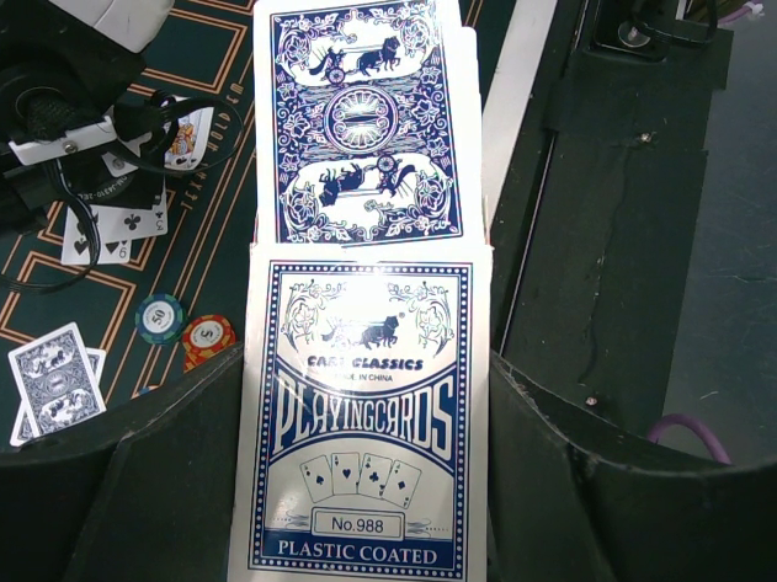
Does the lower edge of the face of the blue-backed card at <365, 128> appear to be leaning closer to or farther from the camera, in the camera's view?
closer
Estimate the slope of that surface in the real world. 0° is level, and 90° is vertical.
4°
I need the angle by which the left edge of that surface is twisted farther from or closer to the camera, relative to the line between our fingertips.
5° farther
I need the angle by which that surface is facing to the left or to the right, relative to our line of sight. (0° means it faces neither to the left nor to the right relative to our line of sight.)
9° left
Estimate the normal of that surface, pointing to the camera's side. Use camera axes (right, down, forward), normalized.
(-0.09, -0.21, -0.97)
